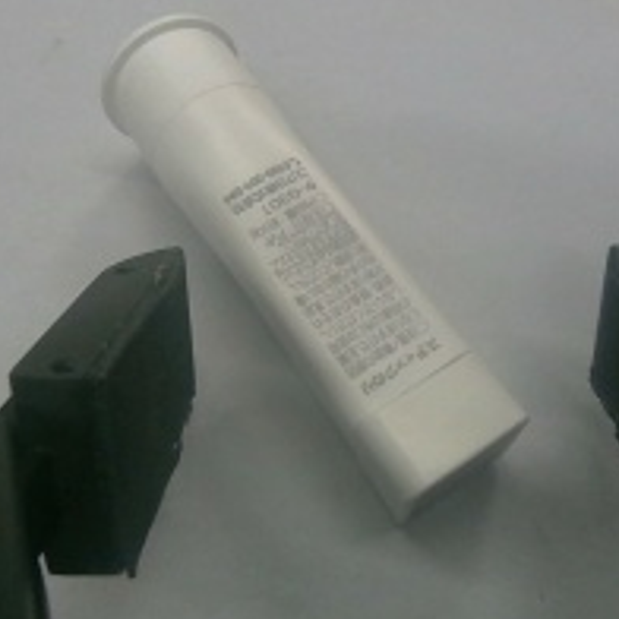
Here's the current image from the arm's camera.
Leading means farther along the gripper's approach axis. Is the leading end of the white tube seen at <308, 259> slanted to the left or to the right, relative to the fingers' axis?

to the left

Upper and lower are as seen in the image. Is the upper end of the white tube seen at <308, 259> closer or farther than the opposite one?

farther

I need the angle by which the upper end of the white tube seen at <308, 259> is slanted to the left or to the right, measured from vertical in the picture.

36° to the left

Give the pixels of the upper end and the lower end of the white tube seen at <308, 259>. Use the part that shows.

<140, 29> and <467, 476>

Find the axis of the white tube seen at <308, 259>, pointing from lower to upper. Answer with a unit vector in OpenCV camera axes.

[-0.52, -0.75, 0.41]

